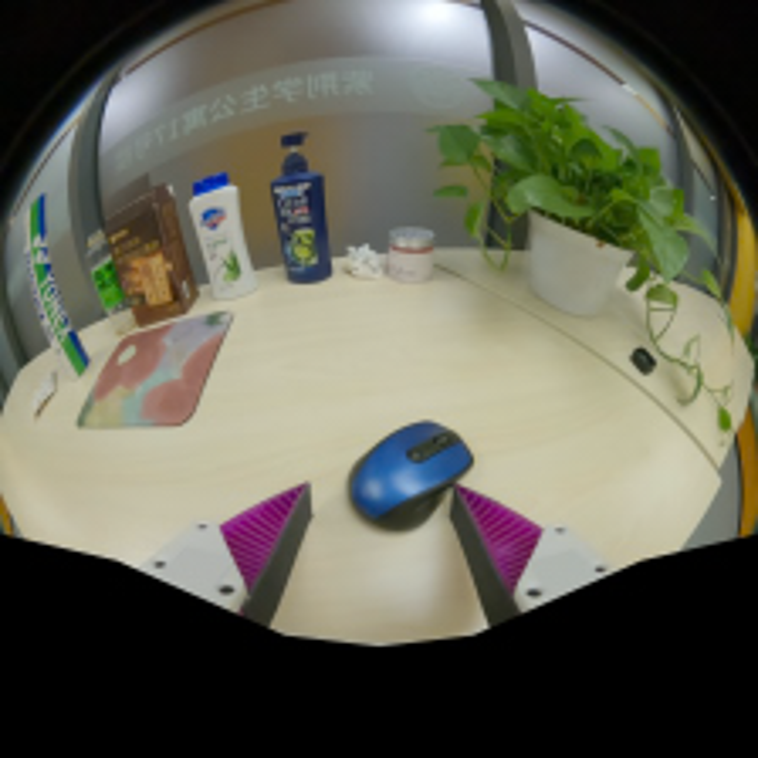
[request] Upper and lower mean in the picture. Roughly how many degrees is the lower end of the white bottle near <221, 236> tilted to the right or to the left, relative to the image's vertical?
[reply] right by 13°
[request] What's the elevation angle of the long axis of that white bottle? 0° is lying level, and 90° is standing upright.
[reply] 88°
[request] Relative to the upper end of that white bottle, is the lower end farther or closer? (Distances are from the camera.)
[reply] farther
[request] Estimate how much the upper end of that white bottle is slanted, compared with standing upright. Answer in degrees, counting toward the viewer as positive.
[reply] -2
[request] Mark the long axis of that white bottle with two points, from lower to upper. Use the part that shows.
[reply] <237, 297> and <210, 177>
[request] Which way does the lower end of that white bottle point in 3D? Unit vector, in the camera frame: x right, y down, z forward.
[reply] x=0.04, y=0.72, z=0.69
